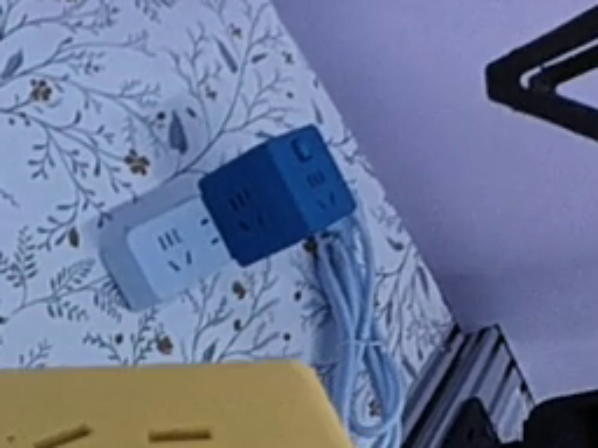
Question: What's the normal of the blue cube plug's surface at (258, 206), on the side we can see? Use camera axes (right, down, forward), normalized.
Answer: x=-0.43, y=0.33, z=-0.84

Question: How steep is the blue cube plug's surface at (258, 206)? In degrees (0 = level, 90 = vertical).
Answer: 88°

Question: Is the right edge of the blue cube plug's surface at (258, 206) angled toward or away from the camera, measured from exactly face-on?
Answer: Toward

